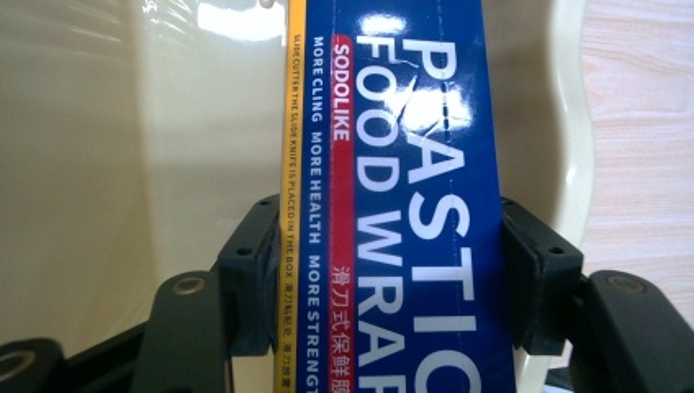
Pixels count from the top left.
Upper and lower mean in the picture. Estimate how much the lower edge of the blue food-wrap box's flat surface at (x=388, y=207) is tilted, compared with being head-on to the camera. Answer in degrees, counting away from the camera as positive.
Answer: -7
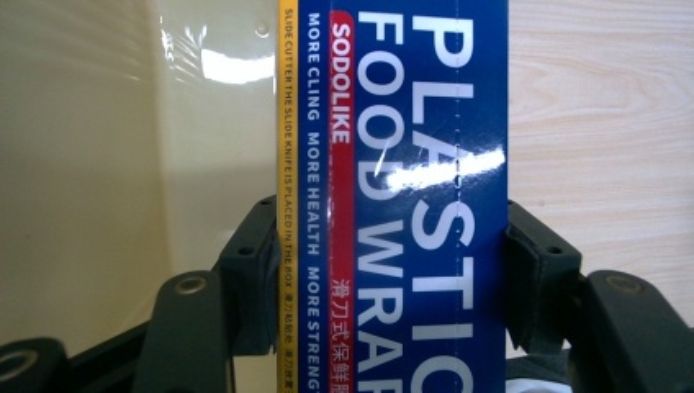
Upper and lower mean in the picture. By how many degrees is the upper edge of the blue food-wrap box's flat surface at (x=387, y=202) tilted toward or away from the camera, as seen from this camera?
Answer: toward by 1°
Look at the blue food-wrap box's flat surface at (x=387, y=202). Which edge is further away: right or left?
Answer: right
